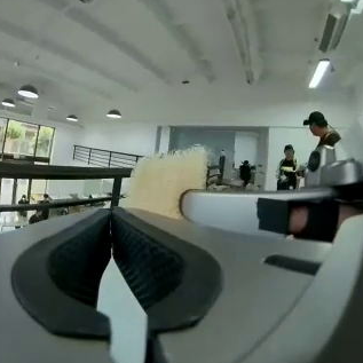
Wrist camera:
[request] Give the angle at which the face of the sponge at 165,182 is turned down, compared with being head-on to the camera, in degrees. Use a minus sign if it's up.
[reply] -2
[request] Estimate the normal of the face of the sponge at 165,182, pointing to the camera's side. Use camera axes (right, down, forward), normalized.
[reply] [0.04, -0.03, -1.00]
